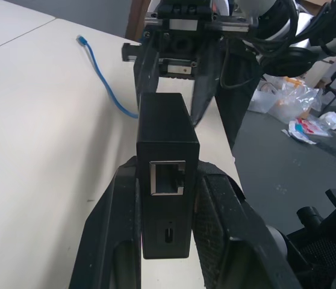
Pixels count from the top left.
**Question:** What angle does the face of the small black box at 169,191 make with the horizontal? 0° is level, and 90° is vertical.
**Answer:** 75°

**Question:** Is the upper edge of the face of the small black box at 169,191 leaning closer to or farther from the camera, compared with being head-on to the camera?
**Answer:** closer

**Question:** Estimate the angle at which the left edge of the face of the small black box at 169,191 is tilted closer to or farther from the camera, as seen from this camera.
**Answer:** closer by 4°

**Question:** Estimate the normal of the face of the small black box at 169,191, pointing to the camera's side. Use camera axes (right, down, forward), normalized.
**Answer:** [0.06, 0.38, -0.92]

